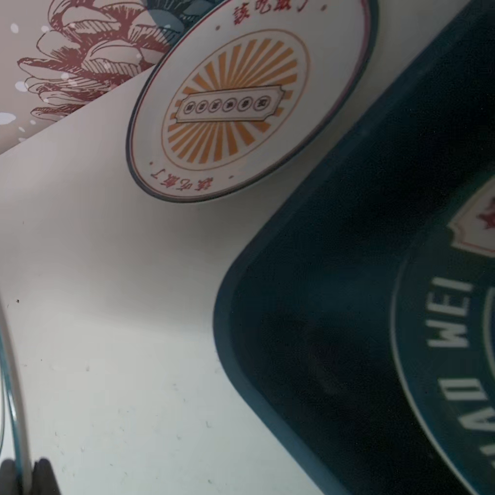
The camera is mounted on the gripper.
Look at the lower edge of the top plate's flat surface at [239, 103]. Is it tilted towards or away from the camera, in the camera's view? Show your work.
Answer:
Normal (right, down, forward): (-0.34, -0.32, -0.88)
Result: towards the camera
